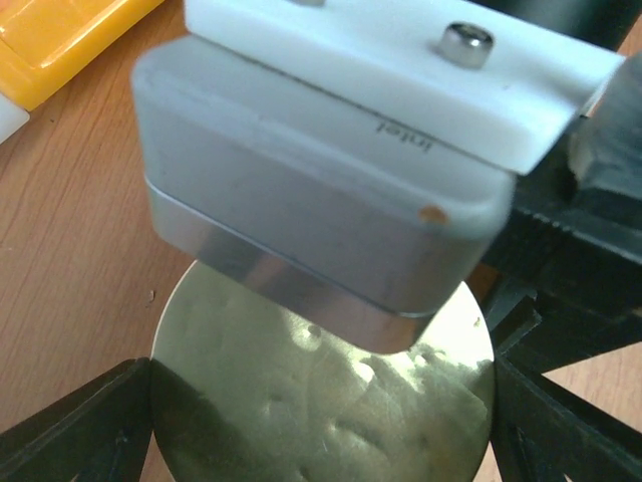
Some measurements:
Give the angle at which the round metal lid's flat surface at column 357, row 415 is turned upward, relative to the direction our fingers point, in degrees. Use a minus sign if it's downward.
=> 39
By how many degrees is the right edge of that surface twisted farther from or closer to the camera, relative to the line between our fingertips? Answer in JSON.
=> {"direction": "farther", "degrees": 1}
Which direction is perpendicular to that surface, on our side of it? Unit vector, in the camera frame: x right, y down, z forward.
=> x=0.03, y=-0.25, z=-0.97
